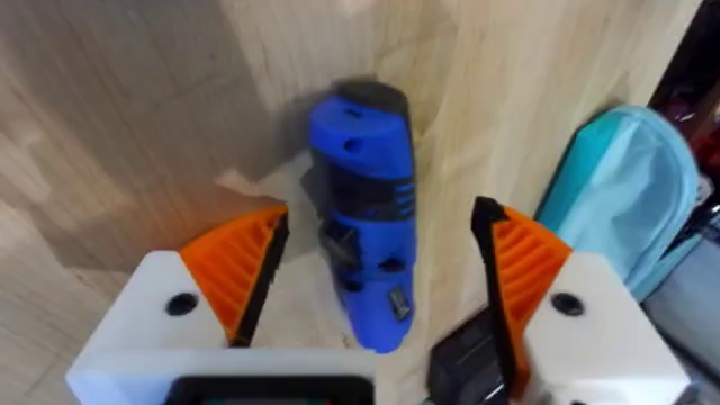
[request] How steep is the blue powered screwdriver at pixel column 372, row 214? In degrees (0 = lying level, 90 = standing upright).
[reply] 5°
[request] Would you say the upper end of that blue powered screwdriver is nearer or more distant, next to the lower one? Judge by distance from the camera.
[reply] nearer
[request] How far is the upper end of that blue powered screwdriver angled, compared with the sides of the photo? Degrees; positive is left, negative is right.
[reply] 4
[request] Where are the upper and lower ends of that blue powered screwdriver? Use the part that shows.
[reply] column 364, row 80 and column 381, row 353
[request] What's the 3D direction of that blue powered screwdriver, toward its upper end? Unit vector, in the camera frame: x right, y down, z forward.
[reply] (-0.07, -0.73, -0.68)
